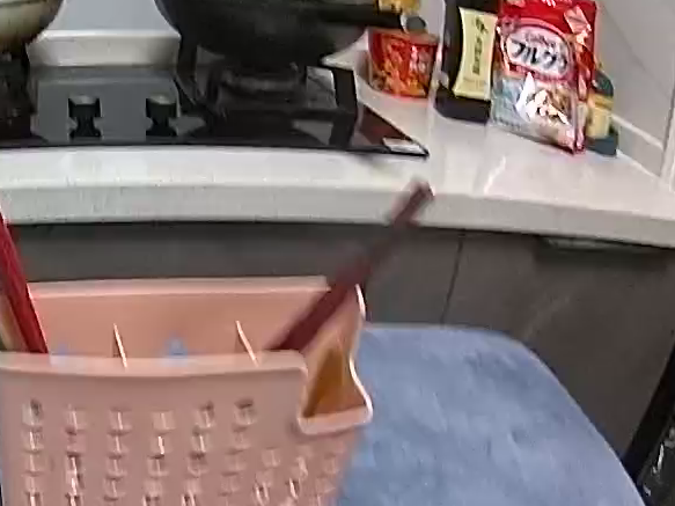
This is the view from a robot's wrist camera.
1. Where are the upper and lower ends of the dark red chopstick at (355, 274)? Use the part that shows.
(431, 188) and (276, 359)
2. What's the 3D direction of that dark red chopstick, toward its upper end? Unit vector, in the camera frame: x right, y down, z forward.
(0.65, -0.70, -0.30)
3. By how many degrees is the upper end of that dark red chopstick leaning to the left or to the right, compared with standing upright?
29° right.
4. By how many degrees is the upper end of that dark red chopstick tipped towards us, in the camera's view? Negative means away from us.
18
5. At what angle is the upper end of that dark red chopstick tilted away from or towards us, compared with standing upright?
5° away.
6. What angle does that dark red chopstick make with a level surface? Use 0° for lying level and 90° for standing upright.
61°.
